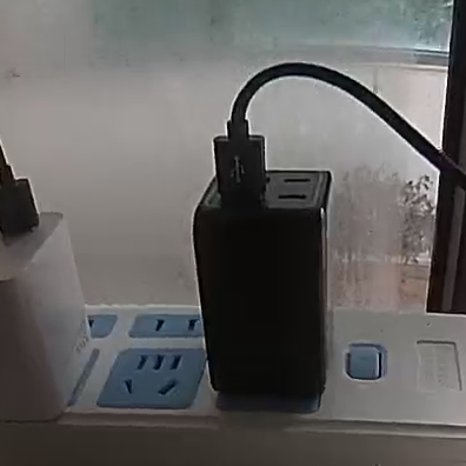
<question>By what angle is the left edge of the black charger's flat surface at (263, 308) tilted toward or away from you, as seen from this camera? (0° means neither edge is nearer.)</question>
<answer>7° away from me.</answer>
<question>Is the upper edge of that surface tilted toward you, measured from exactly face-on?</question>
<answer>Yes.</answer>
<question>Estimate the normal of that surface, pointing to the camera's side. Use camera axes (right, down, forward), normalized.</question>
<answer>[-0.14, 0.43, -0.89]</answer>
